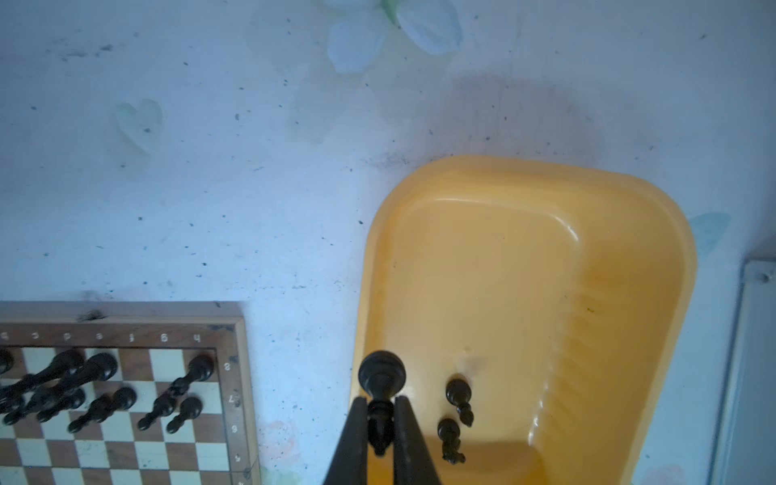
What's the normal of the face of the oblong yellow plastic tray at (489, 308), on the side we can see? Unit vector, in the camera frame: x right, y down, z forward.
(-0.01, 0.15, -0.99)
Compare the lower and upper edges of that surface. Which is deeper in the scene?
the lower edge
